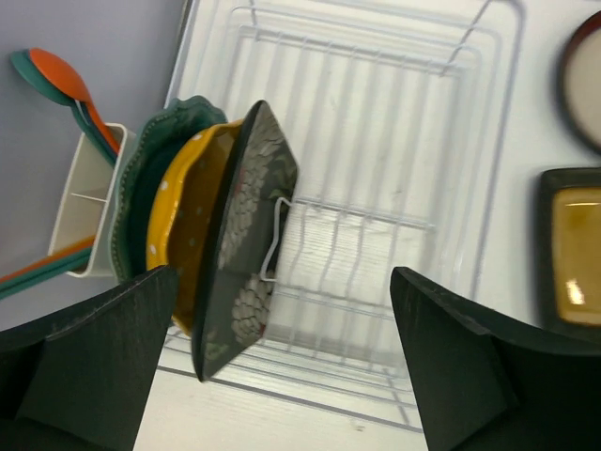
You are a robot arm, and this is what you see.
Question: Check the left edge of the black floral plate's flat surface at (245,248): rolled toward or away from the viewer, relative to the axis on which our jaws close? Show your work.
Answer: Normal (right, down, forward): [0.97, 0.19, -0.15]
Line between the fingertips: [1.00, 0.00, 0.01]
Result: toward the viewer

